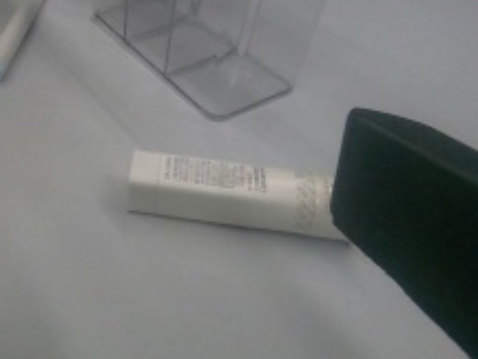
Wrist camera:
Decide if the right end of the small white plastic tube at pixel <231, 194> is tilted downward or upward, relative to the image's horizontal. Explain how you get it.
Ends: right <348, 213>; left <129, 178>
Result: Downward.
